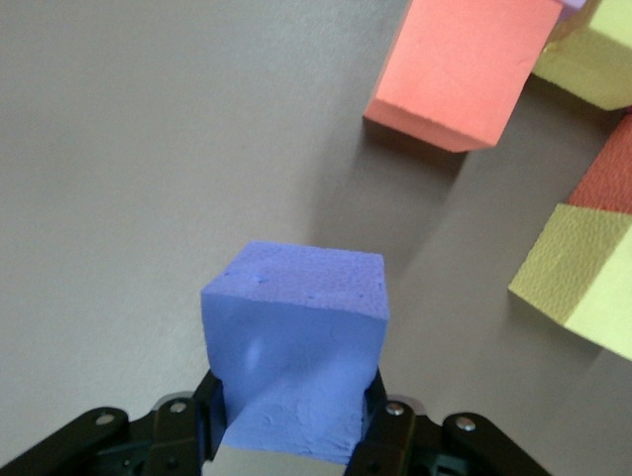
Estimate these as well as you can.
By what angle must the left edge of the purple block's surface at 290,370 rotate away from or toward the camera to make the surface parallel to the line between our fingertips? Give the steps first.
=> Normal (right, down, forward): [-0.13, 0.30, -0.95]
Line between the fingertips: [1.00, -0.02, -0.01]
Result: turn it 7 deg toward the camera
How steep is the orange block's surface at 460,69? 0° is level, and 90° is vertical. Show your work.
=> Normal (right, down, forward): [-0.03, 0.19, -0.98]
Up: [-0.04, 0.19, -0.98]
Result: 0 deg
